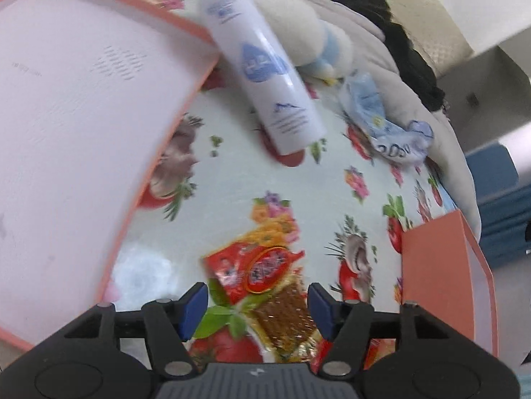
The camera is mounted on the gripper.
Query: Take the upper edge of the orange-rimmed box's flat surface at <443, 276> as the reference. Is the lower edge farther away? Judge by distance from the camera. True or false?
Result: false
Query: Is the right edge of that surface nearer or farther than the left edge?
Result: nearer
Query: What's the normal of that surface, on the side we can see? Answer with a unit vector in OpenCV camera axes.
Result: [-0.79, -0.52, -0.32]
